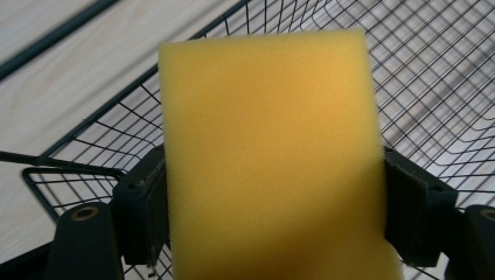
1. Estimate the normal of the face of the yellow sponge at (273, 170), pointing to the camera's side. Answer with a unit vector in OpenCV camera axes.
(0.03, -0.06, -1.00)
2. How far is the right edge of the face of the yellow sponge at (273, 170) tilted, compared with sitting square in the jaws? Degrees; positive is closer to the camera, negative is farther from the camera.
-2
